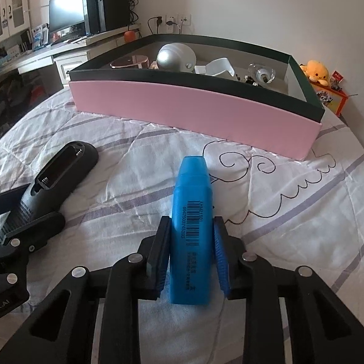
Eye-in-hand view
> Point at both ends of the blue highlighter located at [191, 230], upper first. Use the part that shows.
[193, 155] and [188, 305]
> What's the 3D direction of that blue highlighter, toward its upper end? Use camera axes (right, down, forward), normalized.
x=0.05, y=-0.87, z=0.49
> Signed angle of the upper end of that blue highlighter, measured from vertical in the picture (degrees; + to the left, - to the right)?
-2
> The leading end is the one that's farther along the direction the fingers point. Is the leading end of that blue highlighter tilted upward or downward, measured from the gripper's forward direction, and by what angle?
43° up.
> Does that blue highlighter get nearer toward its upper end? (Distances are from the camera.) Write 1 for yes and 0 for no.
0
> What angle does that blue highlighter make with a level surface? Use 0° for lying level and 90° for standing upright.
7°.
